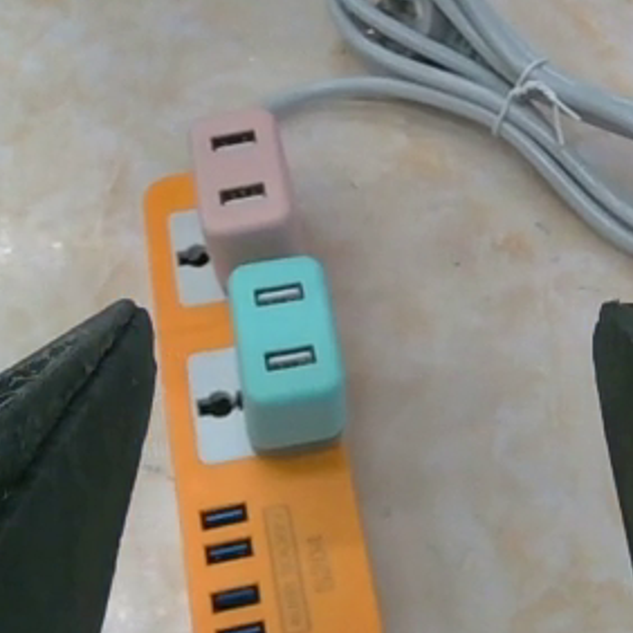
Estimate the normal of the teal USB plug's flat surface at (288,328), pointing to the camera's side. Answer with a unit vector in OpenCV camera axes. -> (-0.01, -0.41, -0.91)
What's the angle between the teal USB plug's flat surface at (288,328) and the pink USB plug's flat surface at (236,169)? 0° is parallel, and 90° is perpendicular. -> 4°
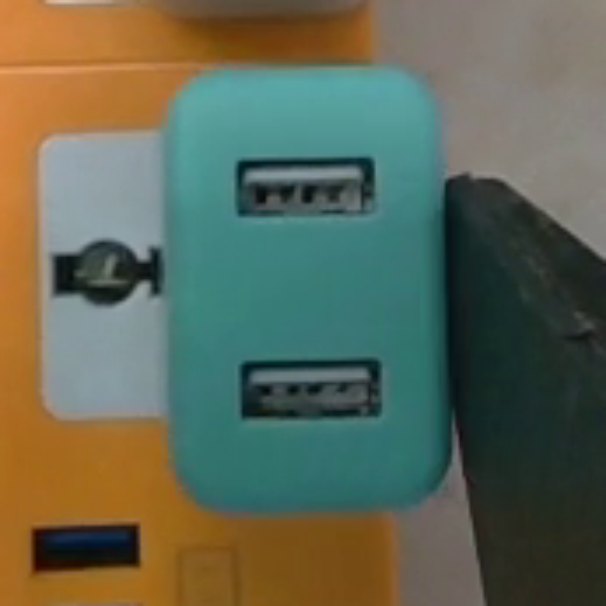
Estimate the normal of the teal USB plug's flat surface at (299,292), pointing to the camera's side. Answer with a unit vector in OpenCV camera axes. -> (0.03, 0.09, -1.00)
